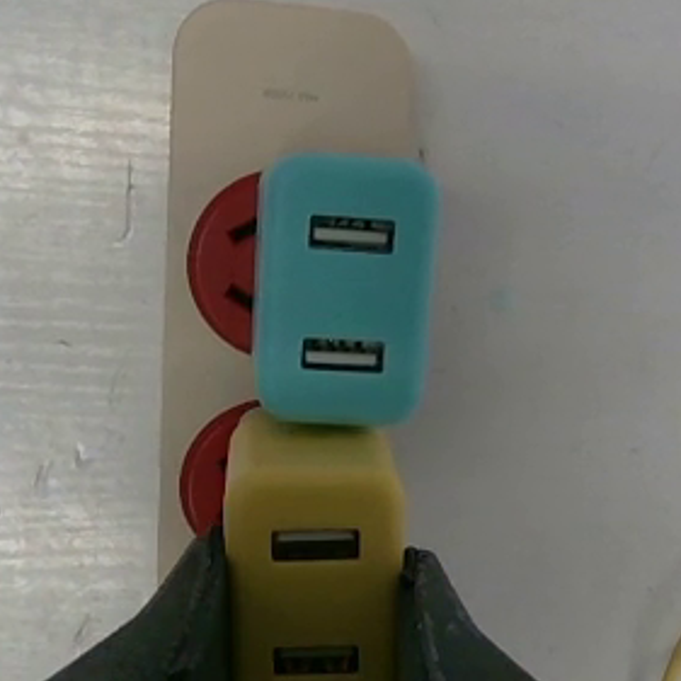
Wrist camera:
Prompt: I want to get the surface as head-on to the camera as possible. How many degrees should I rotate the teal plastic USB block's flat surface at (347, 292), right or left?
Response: turn it 5 deg left

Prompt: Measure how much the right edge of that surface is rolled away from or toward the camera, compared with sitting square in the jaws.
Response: 6 deg away

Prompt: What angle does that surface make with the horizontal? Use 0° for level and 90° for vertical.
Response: 4 deg

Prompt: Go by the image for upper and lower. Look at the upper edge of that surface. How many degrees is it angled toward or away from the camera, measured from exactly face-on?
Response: 2 deg toward

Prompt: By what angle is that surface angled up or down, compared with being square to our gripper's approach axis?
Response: 39 deg up

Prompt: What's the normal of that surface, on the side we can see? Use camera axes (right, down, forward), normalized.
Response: (0.08, 0.09, -0.99)

